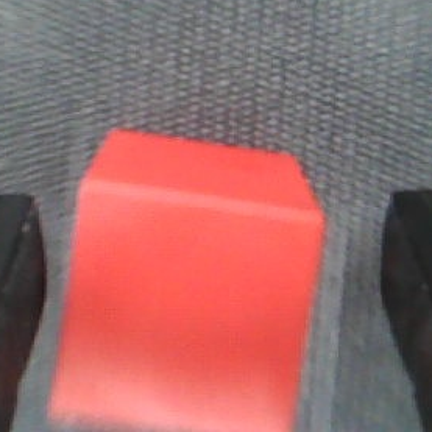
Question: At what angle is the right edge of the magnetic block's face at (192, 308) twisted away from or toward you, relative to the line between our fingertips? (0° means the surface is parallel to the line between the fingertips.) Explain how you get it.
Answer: Normal (right, down, forward): [0.00, 0.30, -0.95]
Line between the fingertips: [1.00, 0.01, 0.04]
Result: 2 degrees toward

